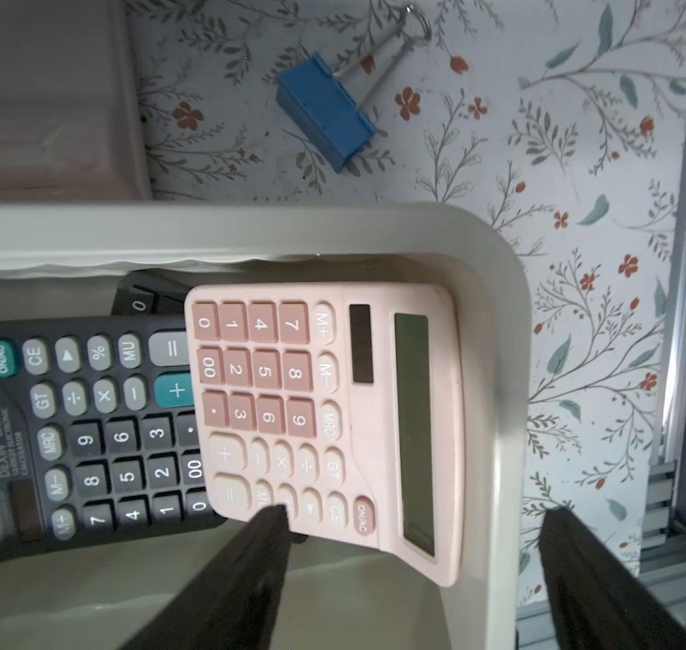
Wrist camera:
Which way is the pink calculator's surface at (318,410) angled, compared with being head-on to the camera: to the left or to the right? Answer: left
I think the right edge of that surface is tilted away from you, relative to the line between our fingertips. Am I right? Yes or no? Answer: no
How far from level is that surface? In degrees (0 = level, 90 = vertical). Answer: 28°
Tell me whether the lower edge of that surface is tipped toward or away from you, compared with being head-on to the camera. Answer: away
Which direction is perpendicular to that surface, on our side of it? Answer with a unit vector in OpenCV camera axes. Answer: [-0.47, 0.15, -0.87]
